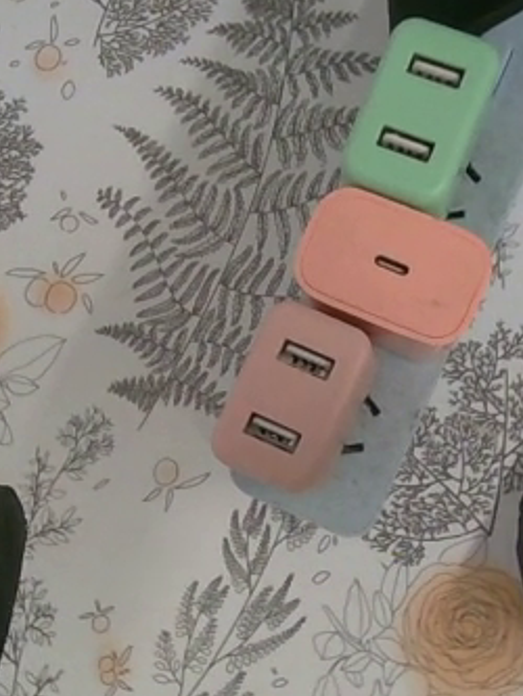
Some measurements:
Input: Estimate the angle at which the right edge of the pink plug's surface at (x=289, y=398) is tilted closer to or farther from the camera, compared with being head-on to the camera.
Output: Closer to the camera by 7°.
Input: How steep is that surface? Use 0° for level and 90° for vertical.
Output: 2°.
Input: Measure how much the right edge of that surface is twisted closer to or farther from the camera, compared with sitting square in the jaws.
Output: Closer to the camera by 8°.
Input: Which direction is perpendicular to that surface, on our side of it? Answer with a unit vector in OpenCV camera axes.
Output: (-0.16, -0.11, -0.98)
